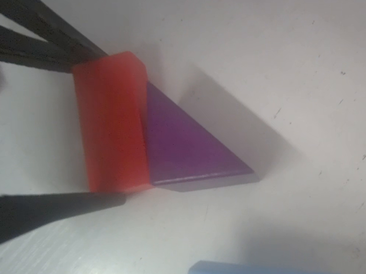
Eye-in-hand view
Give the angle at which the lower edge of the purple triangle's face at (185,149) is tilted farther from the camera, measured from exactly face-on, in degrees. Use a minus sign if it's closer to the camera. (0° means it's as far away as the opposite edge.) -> -19
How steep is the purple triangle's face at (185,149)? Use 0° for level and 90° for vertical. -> 6°
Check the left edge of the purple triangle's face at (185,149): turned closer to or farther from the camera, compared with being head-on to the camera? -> farther from the camera
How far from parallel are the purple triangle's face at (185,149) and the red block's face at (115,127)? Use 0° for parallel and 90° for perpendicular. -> 9°
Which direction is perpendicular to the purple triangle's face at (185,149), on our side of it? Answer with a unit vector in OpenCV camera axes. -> x=-0.29, y=-0.35, z=-0.89
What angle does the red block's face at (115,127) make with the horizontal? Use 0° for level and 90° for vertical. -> 5°
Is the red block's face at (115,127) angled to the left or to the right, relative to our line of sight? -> to the left
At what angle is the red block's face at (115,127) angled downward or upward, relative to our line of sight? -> 16° upward
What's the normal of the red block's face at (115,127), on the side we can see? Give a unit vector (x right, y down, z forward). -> x=-0.34, y=-0.22, z=-0.91
